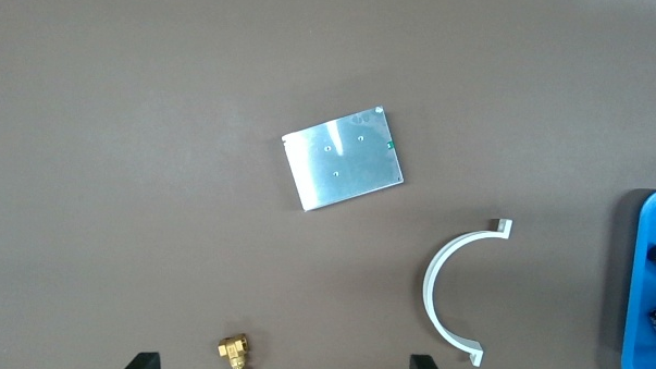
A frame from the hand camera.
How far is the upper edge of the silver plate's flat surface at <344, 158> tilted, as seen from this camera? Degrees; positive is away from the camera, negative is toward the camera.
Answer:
0
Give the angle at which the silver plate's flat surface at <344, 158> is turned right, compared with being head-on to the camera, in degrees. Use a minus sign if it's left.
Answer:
3
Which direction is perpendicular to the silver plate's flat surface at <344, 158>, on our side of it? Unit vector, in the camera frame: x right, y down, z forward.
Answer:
[0.01, 0.06, -1.00]
